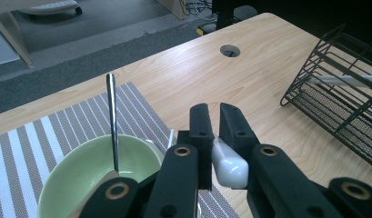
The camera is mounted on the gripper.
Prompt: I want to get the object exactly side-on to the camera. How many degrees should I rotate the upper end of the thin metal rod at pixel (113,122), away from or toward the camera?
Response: Turn it away from the camera by 3°

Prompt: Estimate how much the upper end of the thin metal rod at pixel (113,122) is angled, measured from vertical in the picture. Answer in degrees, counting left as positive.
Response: 4

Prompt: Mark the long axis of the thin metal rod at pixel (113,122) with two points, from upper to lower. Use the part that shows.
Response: (110,73) and (116,173)

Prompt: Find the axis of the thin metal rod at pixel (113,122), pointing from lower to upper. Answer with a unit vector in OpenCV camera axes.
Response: (-0.06, -1.00, -0.01)

